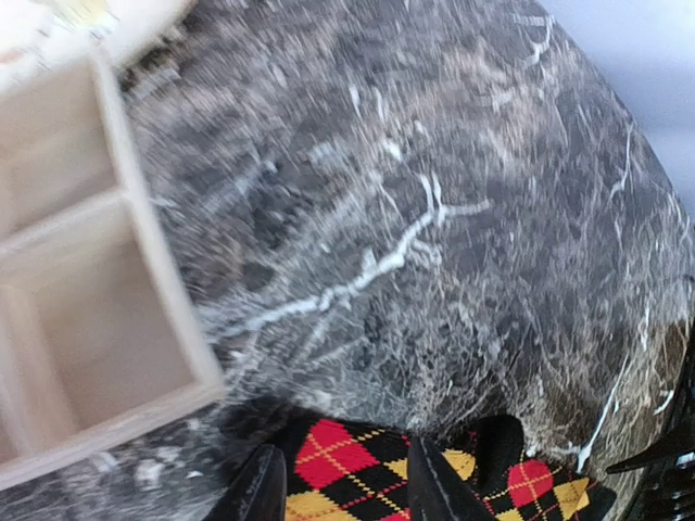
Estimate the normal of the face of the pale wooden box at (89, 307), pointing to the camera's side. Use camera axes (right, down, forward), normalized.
x=0.32, y=-0.24, z=-0.92

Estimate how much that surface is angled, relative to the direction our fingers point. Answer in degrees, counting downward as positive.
-38

